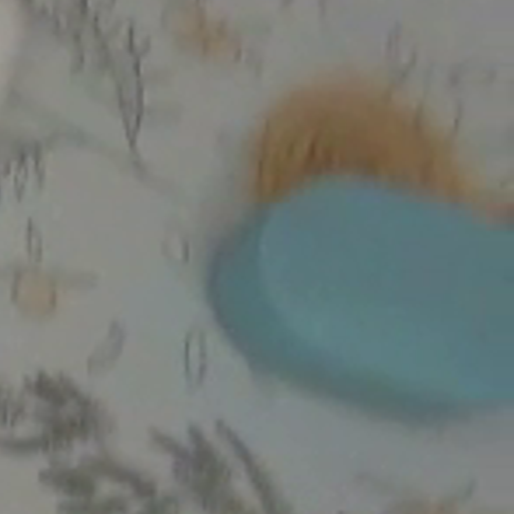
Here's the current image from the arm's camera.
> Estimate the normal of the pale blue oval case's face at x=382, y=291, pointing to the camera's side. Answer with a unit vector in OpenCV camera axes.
(0.45, -0.27, -0.85)
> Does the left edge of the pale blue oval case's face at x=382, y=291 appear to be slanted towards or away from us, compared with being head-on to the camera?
towards
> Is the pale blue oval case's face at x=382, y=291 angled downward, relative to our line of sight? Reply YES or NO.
NO
